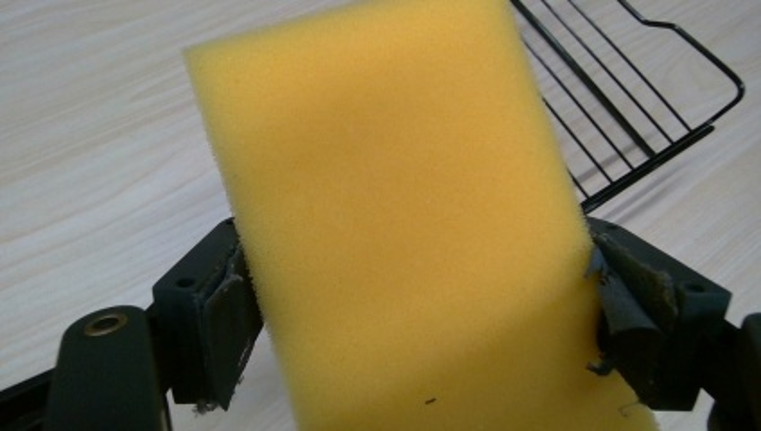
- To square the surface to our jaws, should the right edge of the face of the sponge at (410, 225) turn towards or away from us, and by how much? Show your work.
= Normal (right, down, forward): x=0.09, y=-0.08, z=-0.99
Line between the fingertips: x=1.00, y=0.00, z=0.00
Result: turn it towards us by 5 deg
